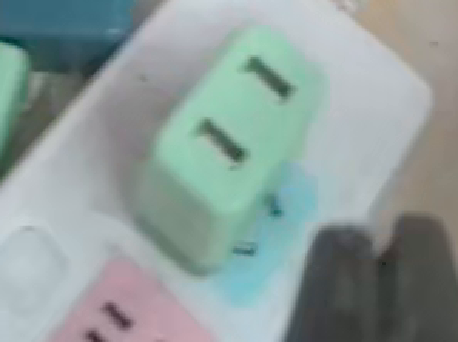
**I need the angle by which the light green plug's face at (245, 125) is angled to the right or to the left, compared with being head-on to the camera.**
12° right

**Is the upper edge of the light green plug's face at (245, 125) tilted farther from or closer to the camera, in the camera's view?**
Farther

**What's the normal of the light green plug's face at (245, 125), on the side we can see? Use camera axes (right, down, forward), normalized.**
[0.19, -0.29, -0.94]

